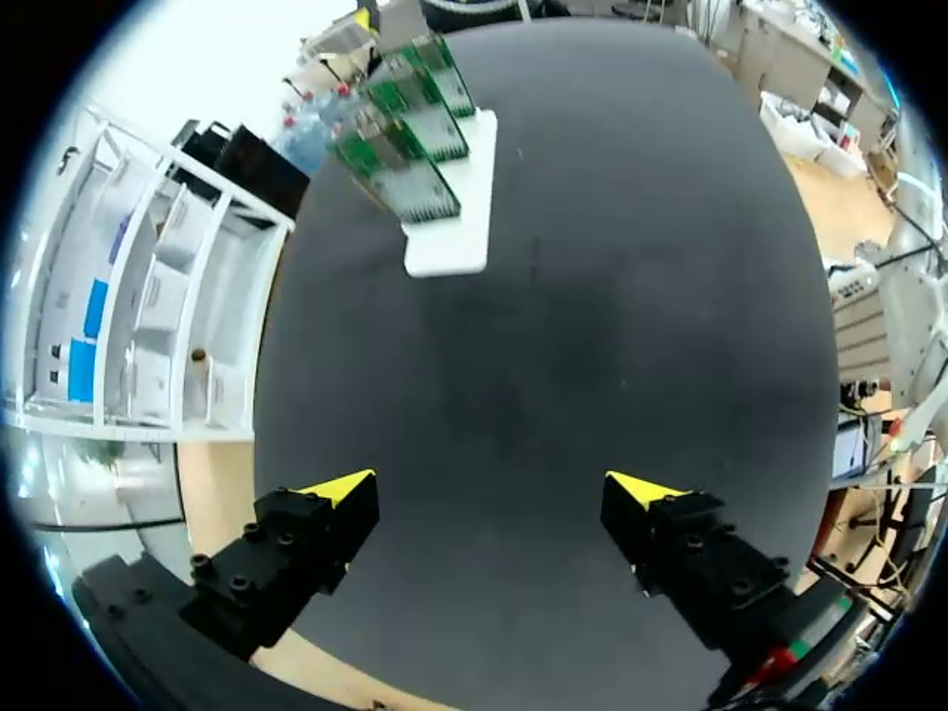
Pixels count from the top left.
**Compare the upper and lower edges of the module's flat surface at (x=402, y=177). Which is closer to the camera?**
upper

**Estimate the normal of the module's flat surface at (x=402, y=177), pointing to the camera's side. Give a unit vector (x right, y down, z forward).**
x=-0.01, y=0.97, z=-0.23

